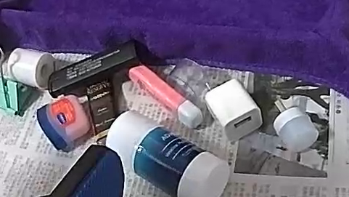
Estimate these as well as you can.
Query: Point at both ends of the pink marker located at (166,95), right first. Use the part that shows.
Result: (202,124) and (131,66)
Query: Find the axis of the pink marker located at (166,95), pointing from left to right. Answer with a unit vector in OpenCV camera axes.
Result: x=0.67, y=0.52, z=-0.53
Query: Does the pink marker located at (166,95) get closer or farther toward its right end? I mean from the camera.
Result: closer
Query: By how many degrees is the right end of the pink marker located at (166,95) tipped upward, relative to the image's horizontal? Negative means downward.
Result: -39
